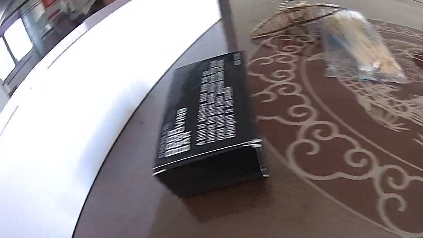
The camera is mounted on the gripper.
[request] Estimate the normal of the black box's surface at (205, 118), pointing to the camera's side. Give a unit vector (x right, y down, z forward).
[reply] (-0.31, -0.71, -0.64)
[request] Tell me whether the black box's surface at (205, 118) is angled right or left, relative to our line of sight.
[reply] Left.
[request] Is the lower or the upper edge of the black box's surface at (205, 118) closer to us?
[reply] The lower edge.
